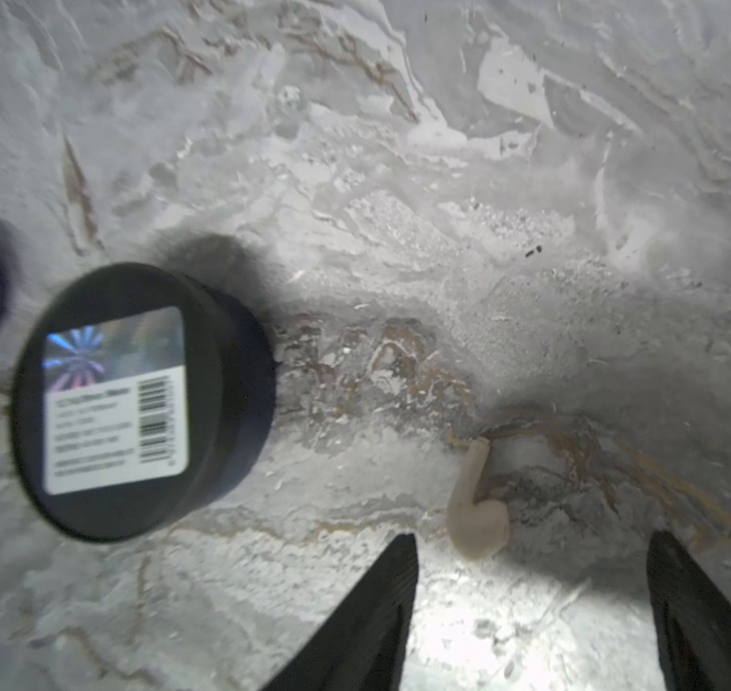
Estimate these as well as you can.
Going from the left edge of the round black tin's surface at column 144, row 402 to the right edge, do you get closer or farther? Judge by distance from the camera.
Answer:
Closer.
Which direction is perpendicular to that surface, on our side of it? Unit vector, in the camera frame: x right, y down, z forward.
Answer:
[-0.52, -0.07, -0.85]
